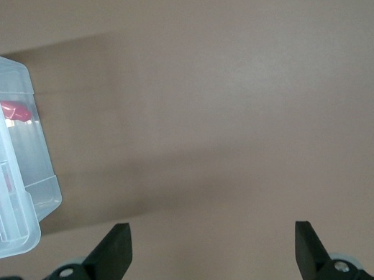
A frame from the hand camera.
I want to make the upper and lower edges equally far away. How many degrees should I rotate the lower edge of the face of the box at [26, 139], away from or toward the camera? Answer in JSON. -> {"turn": "away", "degrees": 9}
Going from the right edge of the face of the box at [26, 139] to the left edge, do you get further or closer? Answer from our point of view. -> Closer
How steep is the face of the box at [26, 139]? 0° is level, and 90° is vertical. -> 73 degrees
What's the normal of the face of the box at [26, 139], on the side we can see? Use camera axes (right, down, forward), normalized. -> x=0.88, y=-0.13, z=-0.46
